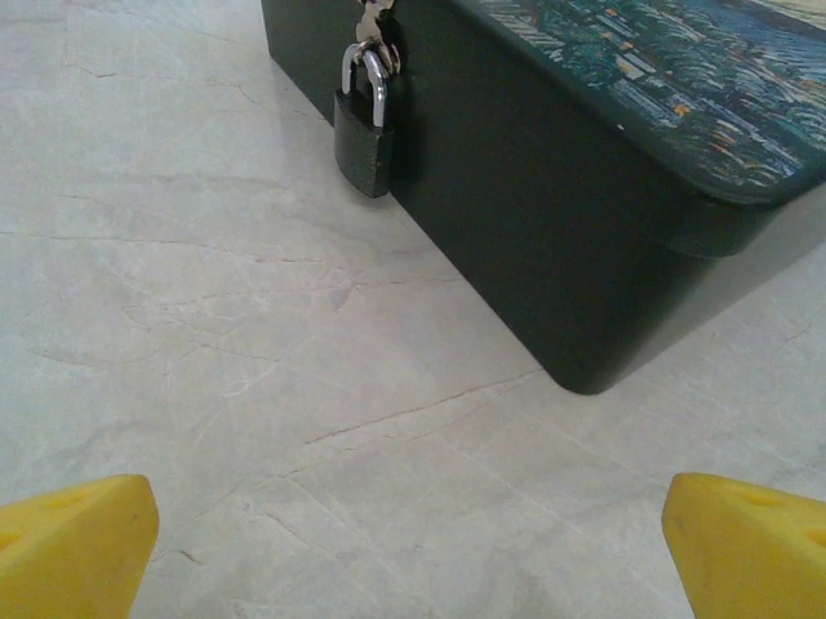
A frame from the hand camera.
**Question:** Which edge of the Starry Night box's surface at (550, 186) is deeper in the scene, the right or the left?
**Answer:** left

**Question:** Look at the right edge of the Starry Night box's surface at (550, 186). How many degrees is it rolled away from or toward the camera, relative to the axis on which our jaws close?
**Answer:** 58° toward

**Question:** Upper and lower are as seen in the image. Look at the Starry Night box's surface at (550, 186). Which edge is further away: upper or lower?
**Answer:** lower

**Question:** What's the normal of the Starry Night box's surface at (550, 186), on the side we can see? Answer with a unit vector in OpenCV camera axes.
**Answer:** [-0.84, 0.42, -0.34]

